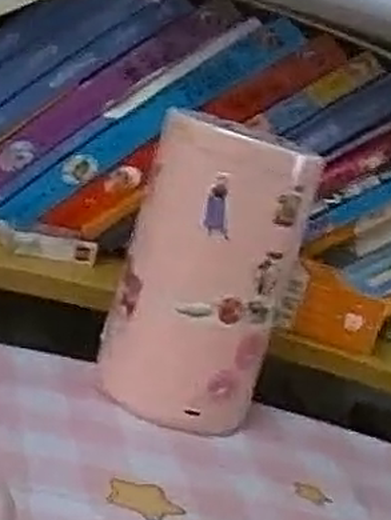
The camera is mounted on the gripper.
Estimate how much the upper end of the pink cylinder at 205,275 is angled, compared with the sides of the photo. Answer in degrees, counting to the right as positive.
17

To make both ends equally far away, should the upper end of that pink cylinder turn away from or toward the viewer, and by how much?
turn it 12° away from the viewer

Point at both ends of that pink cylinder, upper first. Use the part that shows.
247,127 and 159,423

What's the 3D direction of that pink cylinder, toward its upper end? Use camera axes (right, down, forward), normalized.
x=0.29, y=-0.94, z=-0.20

